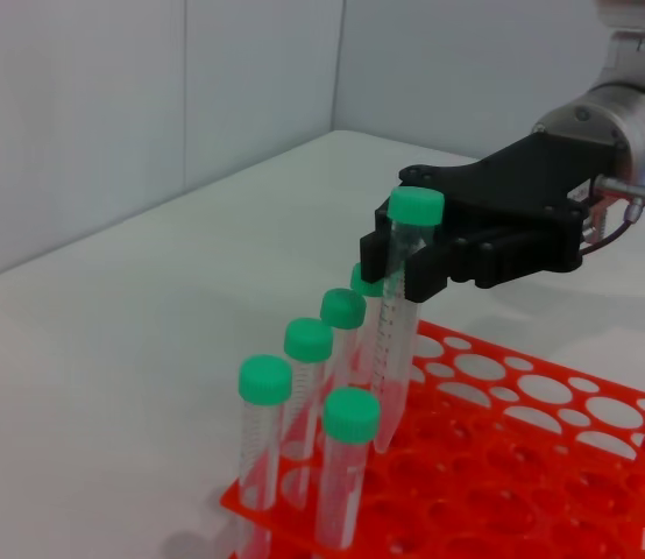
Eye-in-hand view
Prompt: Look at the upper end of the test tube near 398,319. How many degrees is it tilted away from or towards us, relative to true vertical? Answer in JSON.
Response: {"direction": "away", "degrees": 11}

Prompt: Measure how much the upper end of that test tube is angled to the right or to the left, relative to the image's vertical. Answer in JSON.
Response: {"direction": "right", "degrees": 5}

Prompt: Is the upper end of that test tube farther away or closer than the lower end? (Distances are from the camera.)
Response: Closer

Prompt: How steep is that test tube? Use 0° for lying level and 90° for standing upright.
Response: 77 deg

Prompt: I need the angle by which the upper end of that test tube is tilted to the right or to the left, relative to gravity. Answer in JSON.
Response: {"direction": "left", "degrees": 7}

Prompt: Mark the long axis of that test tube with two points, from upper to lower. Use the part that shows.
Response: 409,187 and 388,454

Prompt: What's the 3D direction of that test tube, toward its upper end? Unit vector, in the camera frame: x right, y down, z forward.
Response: [0.05, -0.96, -0.26]

